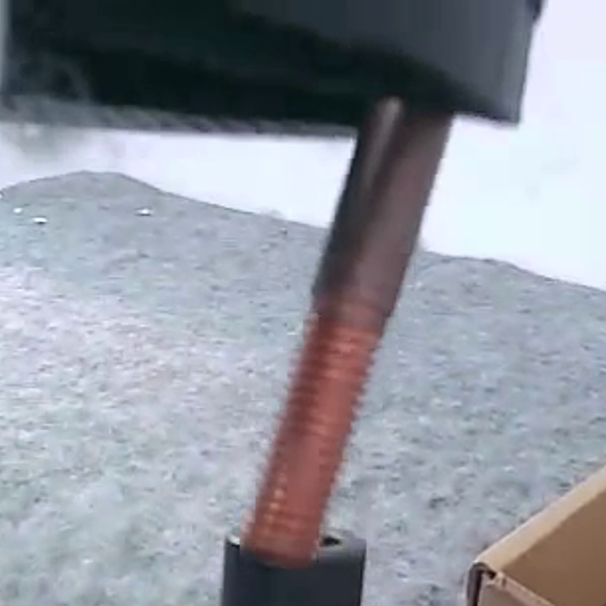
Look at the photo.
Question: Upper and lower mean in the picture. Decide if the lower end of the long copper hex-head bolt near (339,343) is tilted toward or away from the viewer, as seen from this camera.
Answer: away from the viewer

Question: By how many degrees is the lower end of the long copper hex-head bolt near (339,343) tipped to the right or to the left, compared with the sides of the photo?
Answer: to the left by 16 degrees

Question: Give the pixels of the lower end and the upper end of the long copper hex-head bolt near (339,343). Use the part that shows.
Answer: (276,564) and (408,102)

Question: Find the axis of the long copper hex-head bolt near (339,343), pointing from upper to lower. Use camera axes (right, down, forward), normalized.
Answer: x=-0.26, y=0.94, z=0.21

